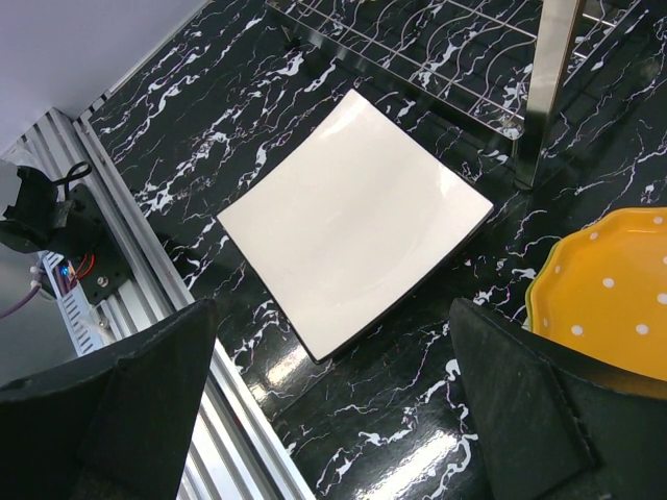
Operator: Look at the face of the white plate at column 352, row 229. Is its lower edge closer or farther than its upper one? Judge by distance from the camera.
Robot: Closer.
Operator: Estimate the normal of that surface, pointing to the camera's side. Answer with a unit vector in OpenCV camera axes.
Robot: (-0.36, -0.32, -0.88)
